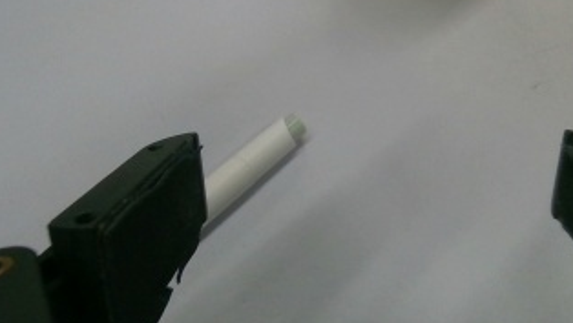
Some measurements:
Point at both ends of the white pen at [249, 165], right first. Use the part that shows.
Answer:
[299, 121] and [196, 212]
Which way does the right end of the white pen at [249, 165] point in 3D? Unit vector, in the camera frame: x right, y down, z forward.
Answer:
[0.70, -0.66, 0.27]
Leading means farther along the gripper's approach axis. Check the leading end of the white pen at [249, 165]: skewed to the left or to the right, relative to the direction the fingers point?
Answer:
right
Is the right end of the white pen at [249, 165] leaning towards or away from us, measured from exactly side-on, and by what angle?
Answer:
away by 12 degrees
